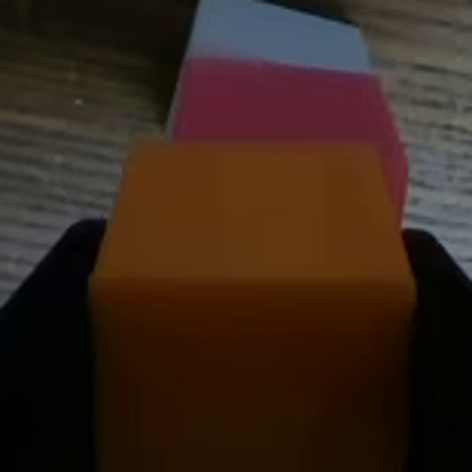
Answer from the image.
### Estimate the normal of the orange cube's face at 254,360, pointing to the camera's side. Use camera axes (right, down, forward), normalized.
x=0.00, y=0.46, z=-0.89

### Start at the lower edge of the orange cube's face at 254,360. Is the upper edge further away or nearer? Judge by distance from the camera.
nearer

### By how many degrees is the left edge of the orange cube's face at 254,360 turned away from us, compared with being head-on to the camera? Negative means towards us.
-1

